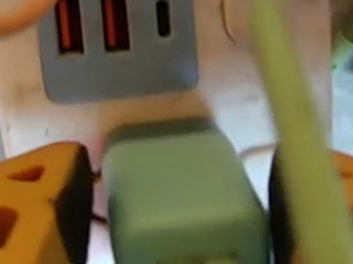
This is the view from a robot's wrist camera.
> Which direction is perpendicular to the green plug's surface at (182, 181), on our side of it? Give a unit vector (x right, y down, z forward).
[-0.07, -0.89, -0.44]
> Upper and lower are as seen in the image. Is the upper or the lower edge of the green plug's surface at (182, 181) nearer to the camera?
lower
